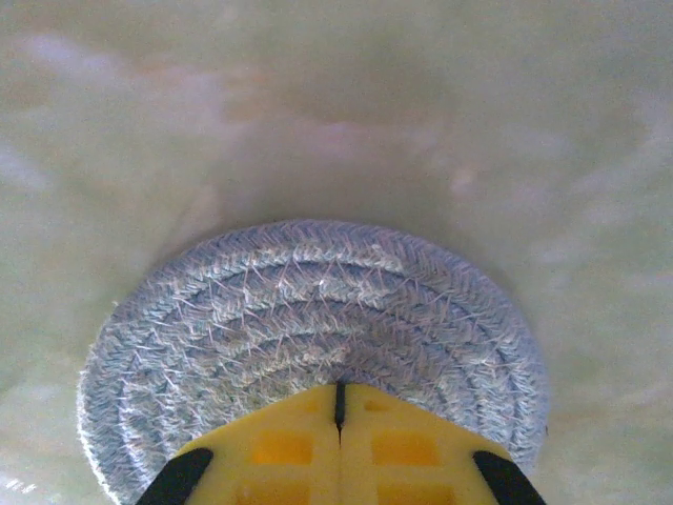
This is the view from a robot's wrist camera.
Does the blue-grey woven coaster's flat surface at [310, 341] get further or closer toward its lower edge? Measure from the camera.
further
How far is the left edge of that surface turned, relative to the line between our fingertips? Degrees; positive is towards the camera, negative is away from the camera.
2
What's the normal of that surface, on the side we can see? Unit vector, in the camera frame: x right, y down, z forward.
(0.02, 0.32, -0.95)
